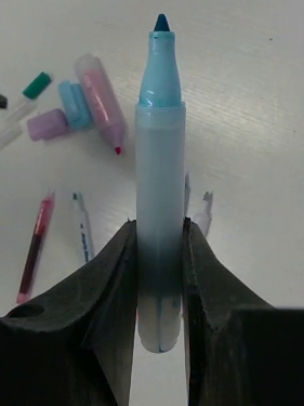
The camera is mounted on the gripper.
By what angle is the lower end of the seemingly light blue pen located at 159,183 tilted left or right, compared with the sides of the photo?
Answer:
0 degrees.
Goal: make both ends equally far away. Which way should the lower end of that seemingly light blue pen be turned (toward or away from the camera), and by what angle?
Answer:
Turn it toward the camera by 18 degrees.
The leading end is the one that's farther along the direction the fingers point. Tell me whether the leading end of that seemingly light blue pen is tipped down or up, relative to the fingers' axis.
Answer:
Up.
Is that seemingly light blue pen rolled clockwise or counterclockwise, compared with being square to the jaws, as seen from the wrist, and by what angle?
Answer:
Clockwise by 1 degree.
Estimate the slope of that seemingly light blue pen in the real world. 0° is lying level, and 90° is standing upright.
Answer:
15 degrees.
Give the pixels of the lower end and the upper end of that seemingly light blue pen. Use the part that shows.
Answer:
159,352 and 160,14
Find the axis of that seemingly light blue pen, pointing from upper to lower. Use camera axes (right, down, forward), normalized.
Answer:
[0.00, 0.95, 0.30]
